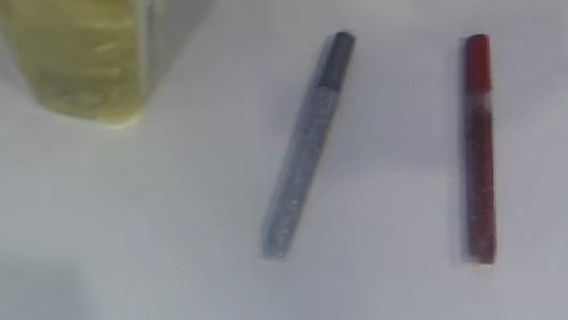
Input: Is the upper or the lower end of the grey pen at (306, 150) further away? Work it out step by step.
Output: Ends: lower (269, 259); upper (346, 32)
Axis, upper to lower (right, down, forward): [-0.31, 0.89, -0.33]
Result: Upper
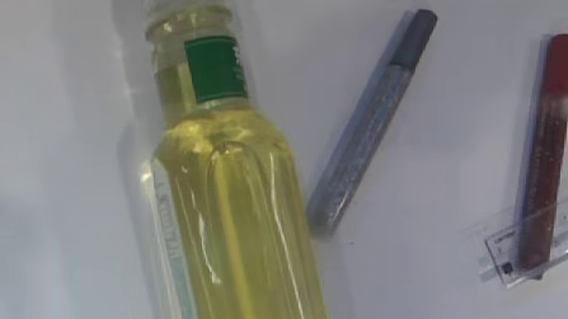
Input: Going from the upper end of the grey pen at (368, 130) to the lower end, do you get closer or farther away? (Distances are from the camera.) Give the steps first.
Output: Ends: lower (314, 235); upper (430, 11)
Axis, upper to lower (right, down, forward): [-0.43, 0.87, -0.25]
Result: Closer
